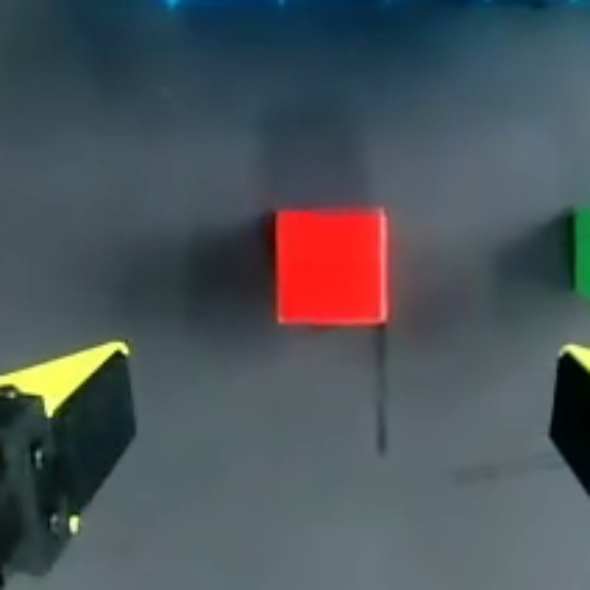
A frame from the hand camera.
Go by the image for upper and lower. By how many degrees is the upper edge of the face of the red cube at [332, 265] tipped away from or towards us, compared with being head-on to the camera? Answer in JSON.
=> {"direction": "towards", "degrees": 6}
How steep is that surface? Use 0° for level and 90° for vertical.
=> 2°.
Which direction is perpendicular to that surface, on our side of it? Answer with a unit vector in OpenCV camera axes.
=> x=-0.03, y=0.15, z=-0.99
